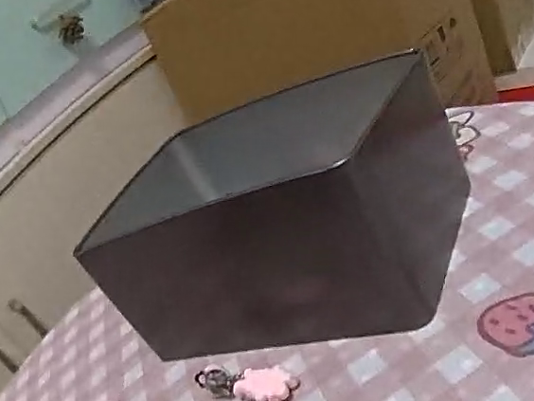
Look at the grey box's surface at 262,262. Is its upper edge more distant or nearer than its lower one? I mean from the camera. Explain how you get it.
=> Normal (right, down, forward): (-0.38, 0.59, -0.71)
Result: nearer
